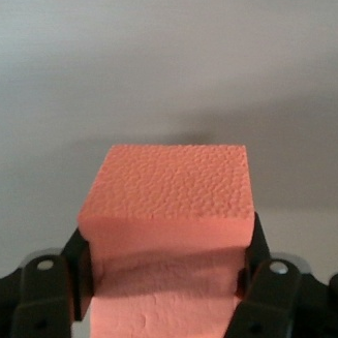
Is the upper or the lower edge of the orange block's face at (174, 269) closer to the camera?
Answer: Upper.
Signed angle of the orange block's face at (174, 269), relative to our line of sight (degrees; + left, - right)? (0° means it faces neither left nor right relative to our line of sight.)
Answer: 3
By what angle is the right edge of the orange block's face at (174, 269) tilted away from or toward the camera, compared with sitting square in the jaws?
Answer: 1° away.
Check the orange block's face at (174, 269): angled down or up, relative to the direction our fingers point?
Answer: Down.
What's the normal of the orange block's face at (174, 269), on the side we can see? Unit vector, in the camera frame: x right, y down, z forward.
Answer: (-0.05, 0.44, -0.90)
